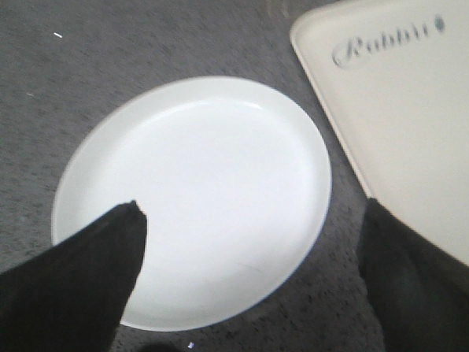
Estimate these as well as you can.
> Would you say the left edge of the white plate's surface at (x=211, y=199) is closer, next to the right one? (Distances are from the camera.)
No.
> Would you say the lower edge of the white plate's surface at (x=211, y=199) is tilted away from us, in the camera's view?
No.
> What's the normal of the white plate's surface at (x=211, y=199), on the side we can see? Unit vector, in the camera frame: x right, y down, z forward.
(-0.20, -0.50, -0.84)
